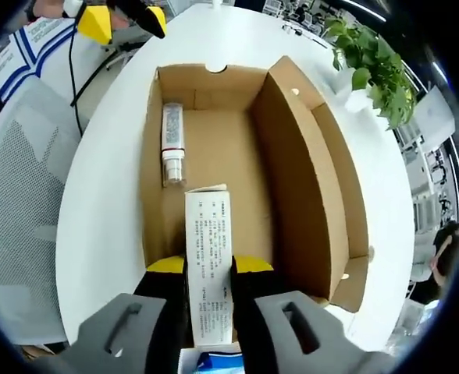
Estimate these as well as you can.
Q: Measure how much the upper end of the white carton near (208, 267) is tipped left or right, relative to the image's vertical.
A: 1° left
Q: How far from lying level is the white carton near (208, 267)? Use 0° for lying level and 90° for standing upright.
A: 2°
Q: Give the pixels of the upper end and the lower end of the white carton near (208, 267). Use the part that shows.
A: (207, 185) and (210, 346)
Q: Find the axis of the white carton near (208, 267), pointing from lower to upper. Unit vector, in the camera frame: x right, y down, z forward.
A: x=-0.05, y=-0.96, z=0.26
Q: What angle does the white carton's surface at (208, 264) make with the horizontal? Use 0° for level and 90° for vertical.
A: 3°
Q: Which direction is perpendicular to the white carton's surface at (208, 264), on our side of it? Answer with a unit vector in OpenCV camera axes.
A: x=0.18, y=-0.26, z=-0.95
